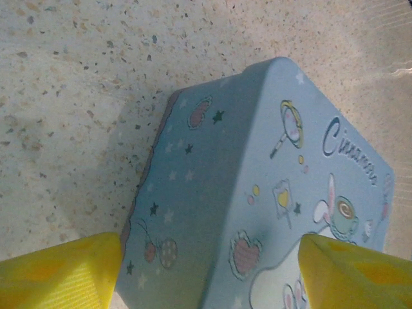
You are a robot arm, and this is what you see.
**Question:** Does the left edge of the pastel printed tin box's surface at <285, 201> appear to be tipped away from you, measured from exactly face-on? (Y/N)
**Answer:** N

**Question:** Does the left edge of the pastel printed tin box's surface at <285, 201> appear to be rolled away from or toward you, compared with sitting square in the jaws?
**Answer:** Toward.

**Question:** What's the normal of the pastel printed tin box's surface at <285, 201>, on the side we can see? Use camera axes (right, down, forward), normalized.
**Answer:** [0.61, 0.05, -0.79]

